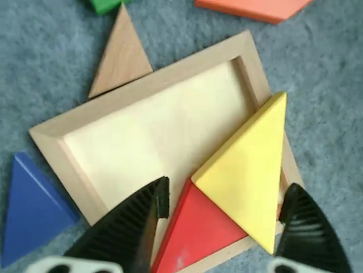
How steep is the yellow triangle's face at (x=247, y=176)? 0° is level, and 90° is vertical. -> 1°
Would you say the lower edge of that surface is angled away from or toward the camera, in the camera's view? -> Away
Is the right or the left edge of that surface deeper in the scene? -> Right
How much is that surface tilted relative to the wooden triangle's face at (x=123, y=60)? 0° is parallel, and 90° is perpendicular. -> 4°
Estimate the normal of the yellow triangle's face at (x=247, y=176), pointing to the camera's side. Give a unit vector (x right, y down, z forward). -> [0.15, 0.21, -0.97]
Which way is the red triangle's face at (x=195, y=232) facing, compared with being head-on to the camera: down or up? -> Down
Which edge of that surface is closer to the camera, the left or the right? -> Left
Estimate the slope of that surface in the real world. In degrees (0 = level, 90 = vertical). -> 2°
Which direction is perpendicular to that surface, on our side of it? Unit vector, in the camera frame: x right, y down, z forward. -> [0.16, 0.23, -0.96]
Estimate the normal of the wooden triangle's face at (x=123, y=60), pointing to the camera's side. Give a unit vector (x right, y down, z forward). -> [0.22, 0.23, -0.95]
